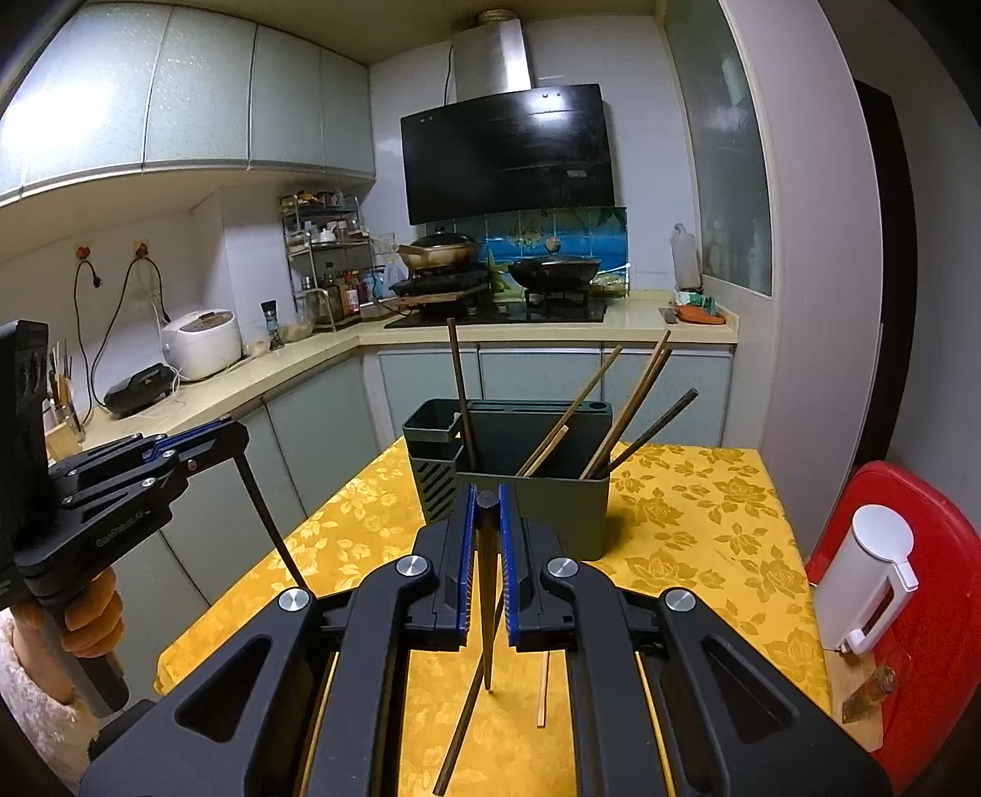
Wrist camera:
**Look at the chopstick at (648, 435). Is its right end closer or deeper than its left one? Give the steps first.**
Ends: right (696, 389); left (598, 478)
Axis, left to right (right, down, forward): [0.40, -0.62, -0.67]
Result: closer

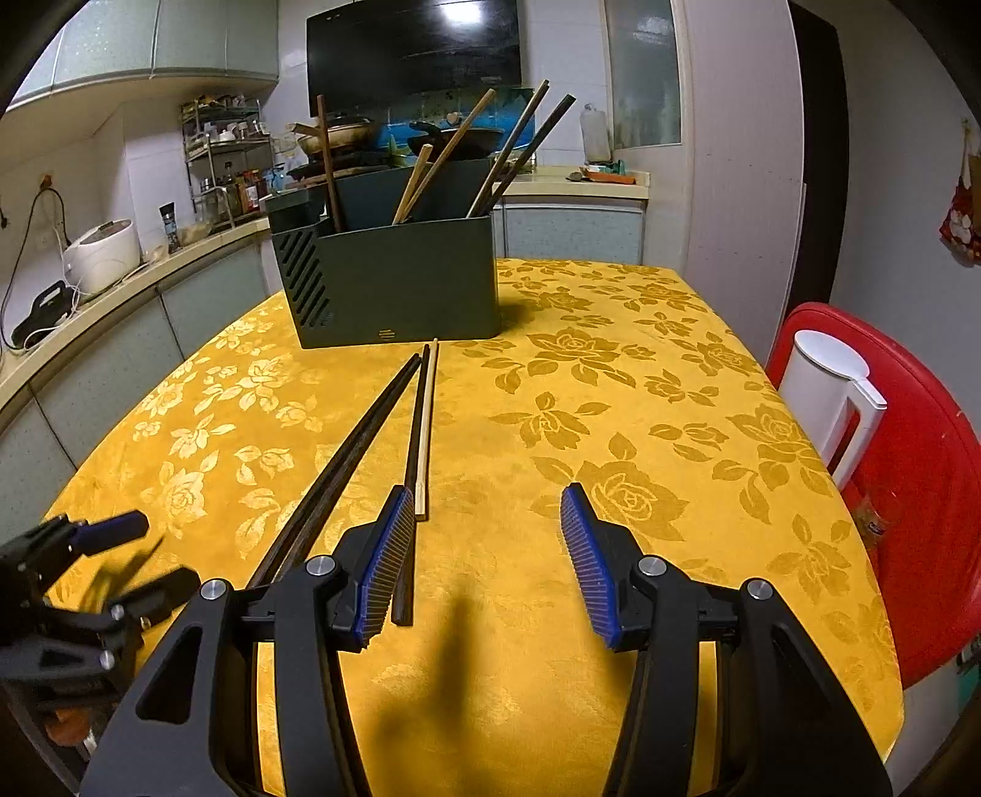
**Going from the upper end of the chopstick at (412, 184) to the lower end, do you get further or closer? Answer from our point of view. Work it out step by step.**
Ends: lower (396, 226); upper (429, 143)
Axis, upper to lower (right, down, forward): [-0.43, 0.48, 0.76]
Result: further

